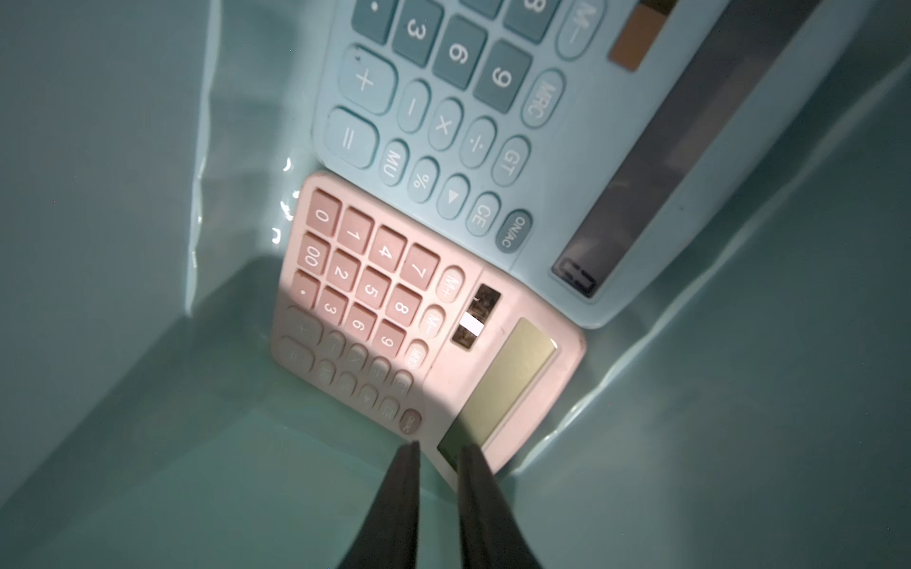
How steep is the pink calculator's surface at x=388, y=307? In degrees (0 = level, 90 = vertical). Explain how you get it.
Normal (right, down, forward): (-0.20, 0.42, -0.89)
Up: (-0.18, 0.42, -0.89)
Result: 1 degree.
